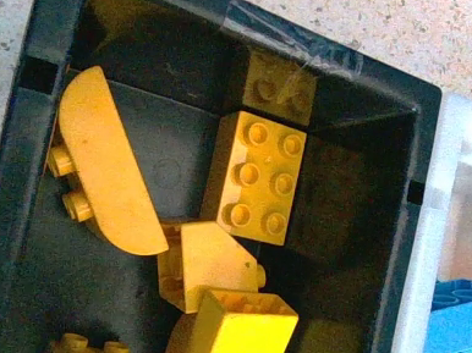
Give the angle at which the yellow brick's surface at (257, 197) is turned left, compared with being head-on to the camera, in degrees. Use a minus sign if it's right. -26
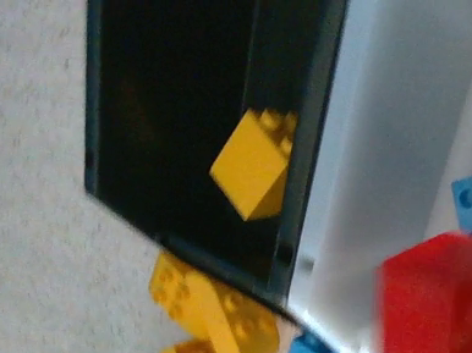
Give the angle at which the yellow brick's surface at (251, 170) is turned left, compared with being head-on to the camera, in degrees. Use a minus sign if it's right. 41
